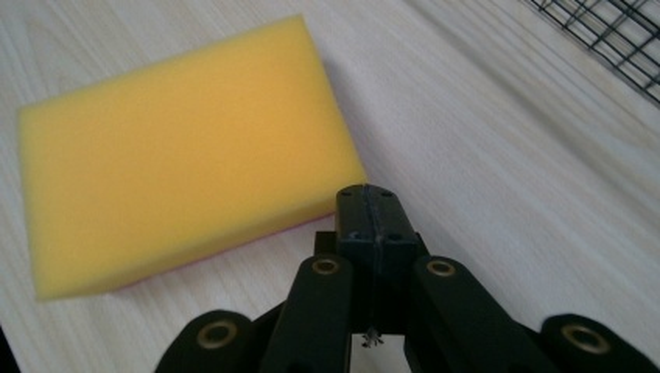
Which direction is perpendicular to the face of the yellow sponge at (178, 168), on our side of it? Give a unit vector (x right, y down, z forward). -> [-0.08, -0.26, -0.96]
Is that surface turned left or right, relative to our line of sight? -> Left
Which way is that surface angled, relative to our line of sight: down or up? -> Up
